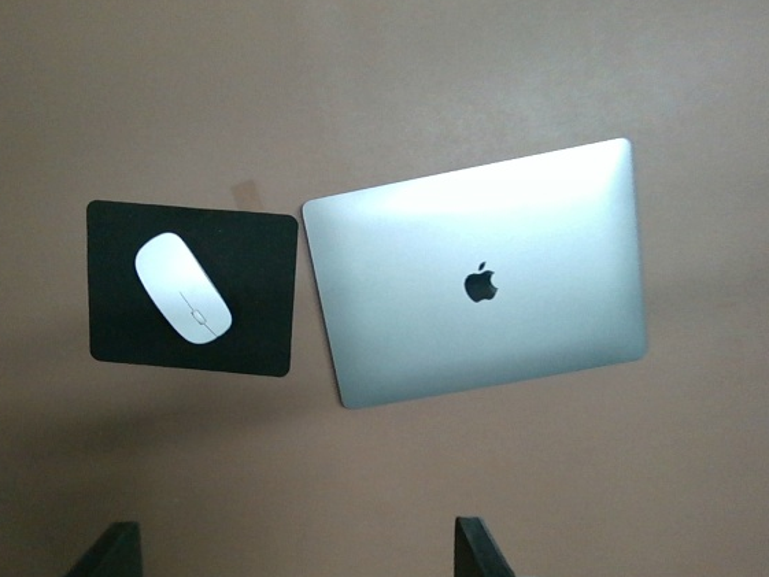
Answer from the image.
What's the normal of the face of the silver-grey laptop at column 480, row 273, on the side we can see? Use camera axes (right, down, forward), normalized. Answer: (0.05, 0.15, -0.99)
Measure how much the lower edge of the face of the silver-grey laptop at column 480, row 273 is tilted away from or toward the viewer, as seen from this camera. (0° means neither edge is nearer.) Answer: Away from the viewer by 7 deg.
